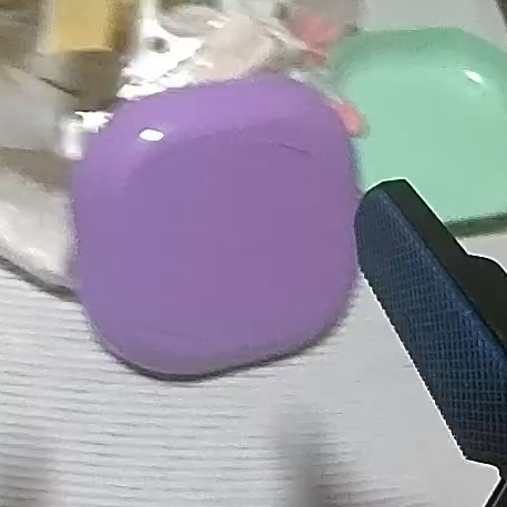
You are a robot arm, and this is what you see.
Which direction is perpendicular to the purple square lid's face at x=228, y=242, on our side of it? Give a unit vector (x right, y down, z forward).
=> [0.25, 0.28, -0.93]
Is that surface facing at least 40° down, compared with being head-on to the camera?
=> no
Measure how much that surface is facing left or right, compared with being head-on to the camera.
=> 13° right
